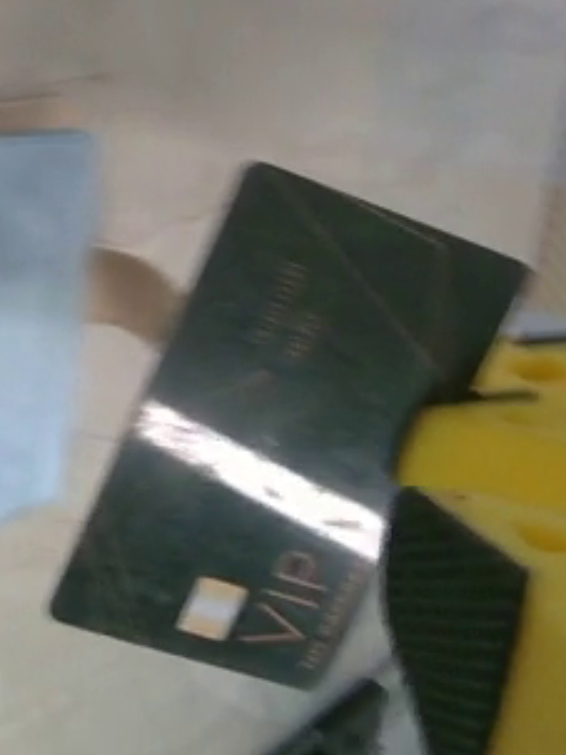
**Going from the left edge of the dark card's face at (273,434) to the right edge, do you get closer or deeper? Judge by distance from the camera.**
Deeper.

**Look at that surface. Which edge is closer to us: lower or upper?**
The upper edge.

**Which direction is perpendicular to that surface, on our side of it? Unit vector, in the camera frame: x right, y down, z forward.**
(0.32, 0.32, -0.89)

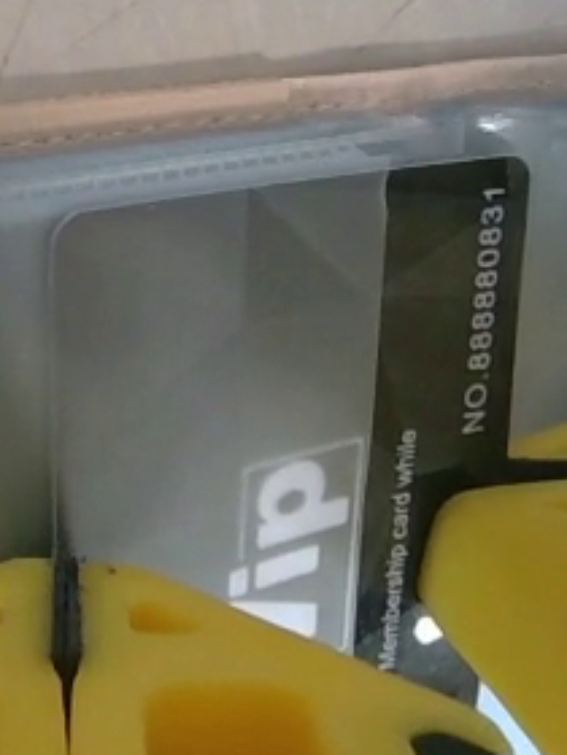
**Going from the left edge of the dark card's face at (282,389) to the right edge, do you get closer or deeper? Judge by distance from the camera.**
Deeper.

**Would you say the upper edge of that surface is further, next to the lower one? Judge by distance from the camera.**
No.

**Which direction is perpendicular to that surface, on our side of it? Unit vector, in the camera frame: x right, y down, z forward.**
(0.56, 0.36, -0.74)

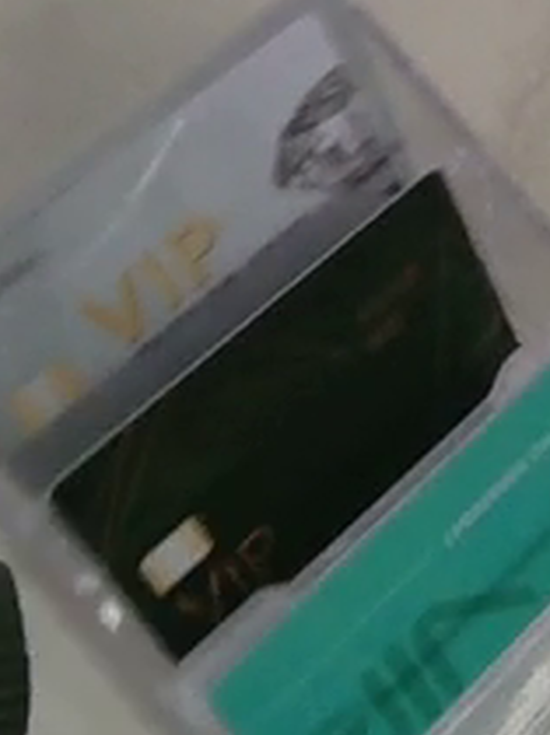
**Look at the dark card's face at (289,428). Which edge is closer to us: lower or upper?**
The upper edge.

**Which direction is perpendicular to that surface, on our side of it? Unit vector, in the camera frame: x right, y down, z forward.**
(0.54, 0.39, -0.75)

